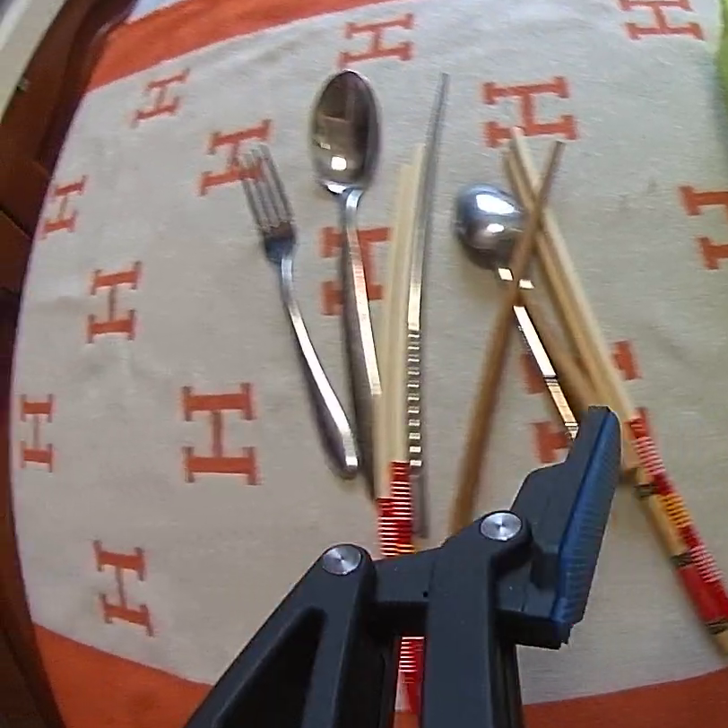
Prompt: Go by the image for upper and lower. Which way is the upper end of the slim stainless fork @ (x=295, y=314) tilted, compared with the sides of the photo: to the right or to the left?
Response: To the left.

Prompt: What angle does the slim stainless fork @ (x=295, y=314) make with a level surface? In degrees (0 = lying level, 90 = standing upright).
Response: 1 degree.

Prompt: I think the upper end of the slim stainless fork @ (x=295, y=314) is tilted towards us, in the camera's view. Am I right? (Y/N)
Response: N

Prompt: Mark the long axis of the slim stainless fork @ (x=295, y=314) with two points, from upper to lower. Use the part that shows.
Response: (x=260, y=145) and (x=355, y=476)

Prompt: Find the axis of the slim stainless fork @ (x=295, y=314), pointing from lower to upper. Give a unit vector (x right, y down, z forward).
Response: [-0.35, -0.86, 0.38]

